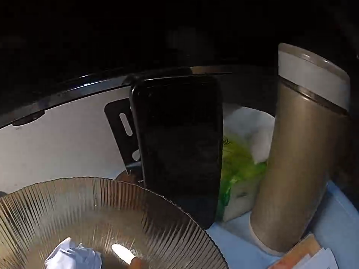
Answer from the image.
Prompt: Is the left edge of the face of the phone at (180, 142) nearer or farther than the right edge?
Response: Nearer.

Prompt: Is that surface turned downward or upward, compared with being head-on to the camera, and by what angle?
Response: 23 degrees downward.

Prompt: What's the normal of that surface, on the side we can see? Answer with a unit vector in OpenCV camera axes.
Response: x=0.40, y=0.32, z=-0.86

